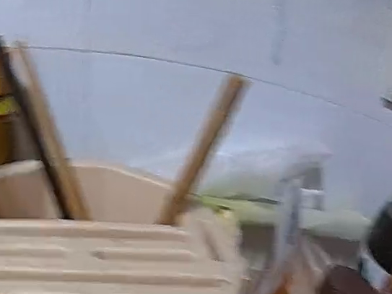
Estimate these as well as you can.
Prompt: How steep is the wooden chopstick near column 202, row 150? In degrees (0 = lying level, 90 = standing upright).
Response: 76°

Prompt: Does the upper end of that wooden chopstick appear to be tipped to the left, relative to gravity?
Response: no

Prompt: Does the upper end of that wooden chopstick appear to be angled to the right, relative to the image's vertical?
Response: yes

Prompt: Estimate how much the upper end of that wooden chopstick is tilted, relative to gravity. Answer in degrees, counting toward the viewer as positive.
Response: -2

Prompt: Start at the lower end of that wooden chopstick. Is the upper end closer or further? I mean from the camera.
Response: closer

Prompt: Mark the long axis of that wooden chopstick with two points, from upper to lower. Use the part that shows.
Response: column 239, row 75 and column 162, row 225

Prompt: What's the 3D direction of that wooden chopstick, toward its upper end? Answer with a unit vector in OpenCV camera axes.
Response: (0.45, -0.83, -0.34)

